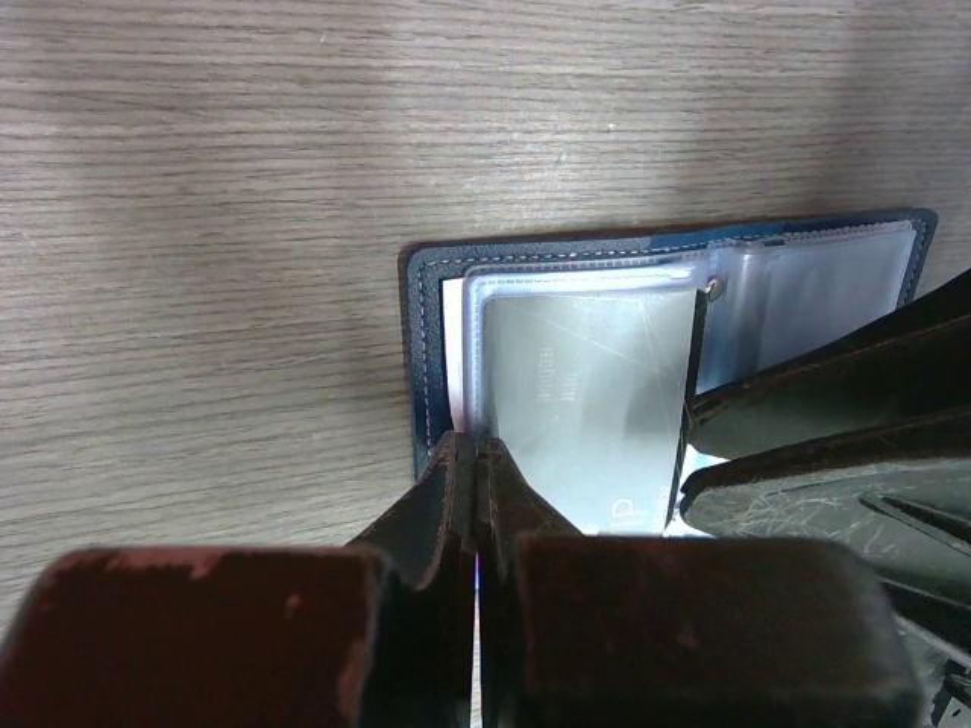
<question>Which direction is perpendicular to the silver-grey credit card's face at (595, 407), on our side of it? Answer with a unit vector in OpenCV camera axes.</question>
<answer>(0.22, 0.35, -0.91)</answer>
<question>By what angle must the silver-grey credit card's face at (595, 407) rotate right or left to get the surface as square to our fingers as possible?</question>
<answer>Turn it left by 14°</answer>
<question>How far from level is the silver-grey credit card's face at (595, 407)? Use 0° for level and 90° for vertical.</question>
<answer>7°</answer>
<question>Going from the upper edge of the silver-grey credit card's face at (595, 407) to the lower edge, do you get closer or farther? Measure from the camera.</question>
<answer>Farther</answer>
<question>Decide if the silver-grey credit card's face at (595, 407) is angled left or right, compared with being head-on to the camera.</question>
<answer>Right</answer>
